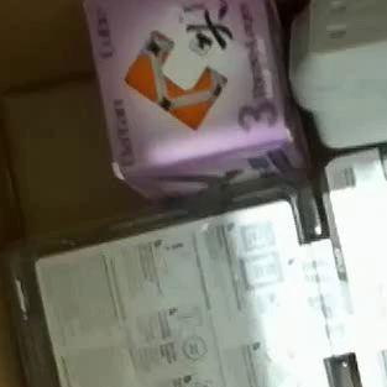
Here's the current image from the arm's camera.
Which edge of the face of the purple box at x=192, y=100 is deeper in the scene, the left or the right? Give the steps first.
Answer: Normal (right, down, forward): [-0.24, -0.19, -0.95]
Result: left
